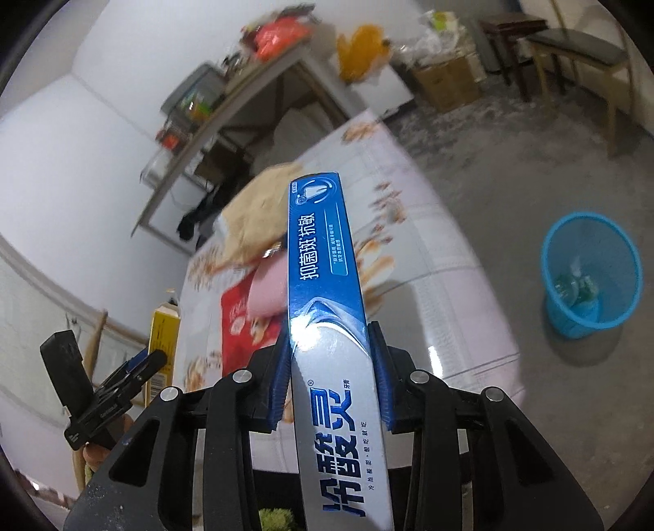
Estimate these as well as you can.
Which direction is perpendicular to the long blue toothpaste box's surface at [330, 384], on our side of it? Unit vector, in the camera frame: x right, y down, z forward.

[-0.18, -0.57, -0.80]

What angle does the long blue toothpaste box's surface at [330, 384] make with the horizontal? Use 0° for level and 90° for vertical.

26 degrees.

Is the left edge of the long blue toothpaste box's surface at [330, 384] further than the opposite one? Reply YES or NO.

YES

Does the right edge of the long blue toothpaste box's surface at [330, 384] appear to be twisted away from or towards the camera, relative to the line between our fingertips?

Towards.

